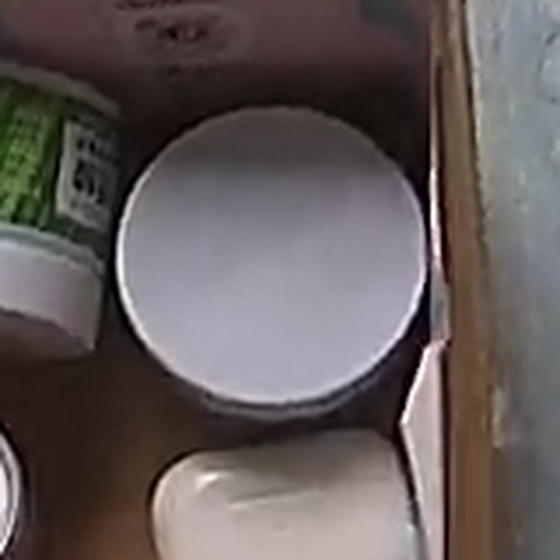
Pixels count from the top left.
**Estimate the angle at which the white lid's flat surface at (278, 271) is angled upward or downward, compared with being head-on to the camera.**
14° up

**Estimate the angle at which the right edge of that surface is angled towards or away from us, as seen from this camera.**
2° towards

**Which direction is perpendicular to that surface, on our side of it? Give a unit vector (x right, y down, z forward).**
x=-0.03, y=-0.24, z=-0.97

